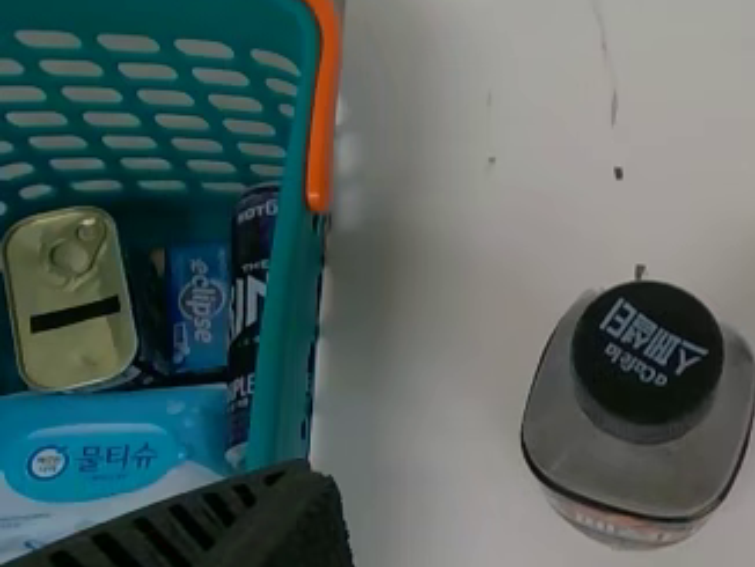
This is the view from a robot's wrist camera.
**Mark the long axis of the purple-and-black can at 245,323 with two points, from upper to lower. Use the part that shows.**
256,181 and 236,464

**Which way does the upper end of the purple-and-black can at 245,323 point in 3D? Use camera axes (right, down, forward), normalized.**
x=0.03, y=-0.88, z=0.47

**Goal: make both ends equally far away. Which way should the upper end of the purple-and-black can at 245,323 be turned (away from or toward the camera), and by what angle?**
Turn it toward the camera by 26°.

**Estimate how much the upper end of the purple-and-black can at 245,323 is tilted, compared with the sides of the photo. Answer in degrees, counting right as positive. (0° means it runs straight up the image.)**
4

